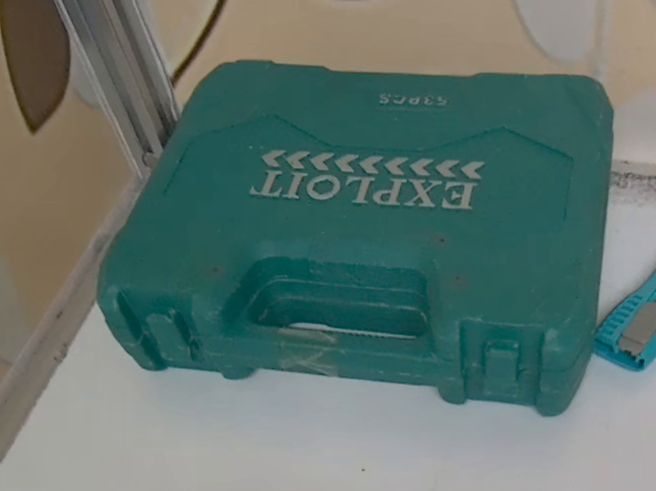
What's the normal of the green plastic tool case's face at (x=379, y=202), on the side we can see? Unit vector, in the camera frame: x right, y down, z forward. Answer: x=-0.19, y=-0.76, z=-0.62
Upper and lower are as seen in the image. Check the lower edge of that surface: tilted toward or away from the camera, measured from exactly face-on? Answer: toward
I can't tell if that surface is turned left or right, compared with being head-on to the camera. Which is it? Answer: left
